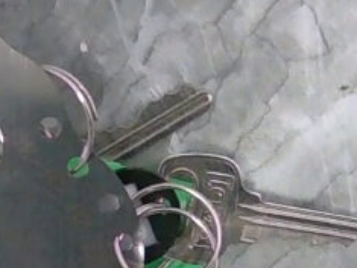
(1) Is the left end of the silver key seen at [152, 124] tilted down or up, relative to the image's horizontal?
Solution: Down.
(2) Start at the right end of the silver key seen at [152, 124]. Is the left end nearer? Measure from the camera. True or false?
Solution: True.
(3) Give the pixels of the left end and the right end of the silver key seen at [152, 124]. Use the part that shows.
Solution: [97, 156] and [209, 90]
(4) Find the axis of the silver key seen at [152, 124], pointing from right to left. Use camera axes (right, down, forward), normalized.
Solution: (-0.86, 0.48, -0.17)
